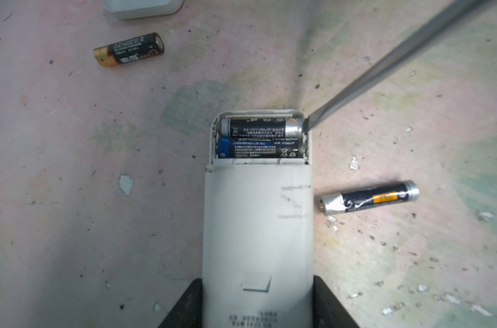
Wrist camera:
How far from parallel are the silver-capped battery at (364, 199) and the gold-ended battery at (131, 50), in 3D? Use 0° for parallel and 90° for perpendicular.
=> 4 degrees
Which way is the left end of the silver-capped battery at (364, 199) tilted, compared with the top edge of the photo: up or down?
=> down
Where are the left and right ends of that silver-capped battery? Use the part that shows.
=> (320, 208) and (418, 188)
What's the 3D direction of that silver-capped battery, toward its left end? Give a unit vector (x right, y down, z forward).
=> [-0.96, 0.23, 0.16]
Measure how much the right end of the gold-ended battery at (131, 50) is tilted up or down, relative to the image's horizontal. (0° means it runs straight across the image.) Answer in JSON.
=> {"direction": "up", "degrees": 16}
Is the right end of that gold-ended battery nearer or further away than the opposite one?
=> nearer
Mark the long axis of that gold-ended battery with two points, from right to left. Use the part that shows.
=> (162, 41) and (96, 60)
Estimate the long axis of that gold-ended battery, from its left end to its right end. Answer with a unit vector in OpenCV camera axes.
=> [0.97, -0.16, -0.16]
